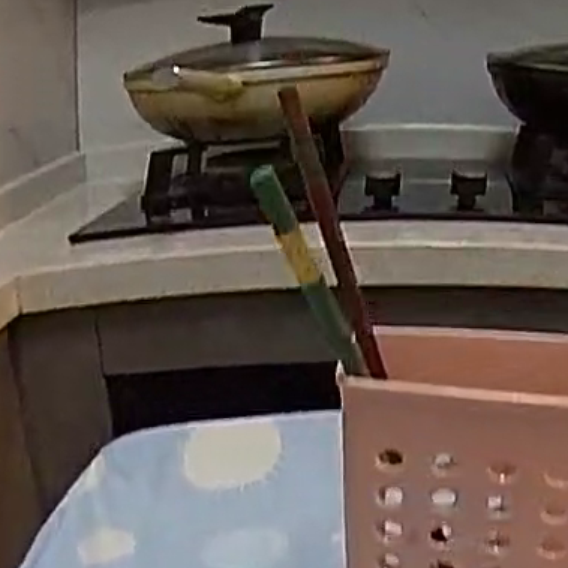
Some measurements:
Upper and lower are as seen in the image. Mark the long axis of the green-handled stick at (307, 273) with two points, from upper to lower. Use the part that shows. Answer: (257, 167) and (359, 379)
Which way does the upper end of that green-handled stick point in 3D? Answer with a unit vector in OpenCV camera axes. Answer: [-0.42, -0.82, -0.39]
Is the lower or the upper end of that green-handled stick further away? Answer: Lower
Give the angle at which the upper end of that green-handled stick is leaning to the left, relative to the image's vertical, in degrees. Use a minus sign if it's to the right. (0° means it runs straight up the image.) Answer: 26
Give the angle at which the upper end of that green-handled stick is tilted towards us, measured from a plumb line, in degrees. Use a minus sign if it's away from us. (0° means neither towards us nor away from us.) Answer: 10
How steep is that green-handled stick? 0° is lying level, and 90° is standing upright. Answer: 65 degrees
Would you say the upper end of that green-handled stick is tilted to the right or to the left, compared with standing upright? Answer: Left
